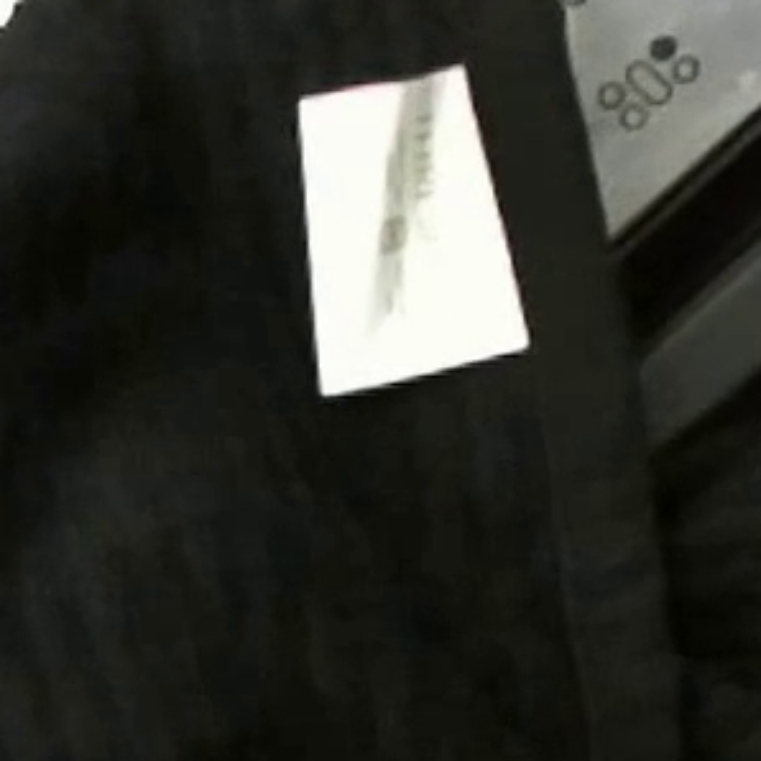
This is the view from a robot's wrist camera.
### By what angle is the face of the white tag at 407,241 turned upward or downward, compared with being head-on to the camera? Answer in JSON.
{"direction": "up", "degrees": 15}

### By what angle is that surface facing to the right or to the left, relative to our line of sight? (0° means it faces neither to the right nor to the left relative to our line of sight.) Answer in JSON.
{"direction": "right", "degrees": 10}

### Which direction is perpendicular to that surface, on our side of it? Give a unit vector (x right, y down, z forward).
(0.16, -0.19, -0.97)

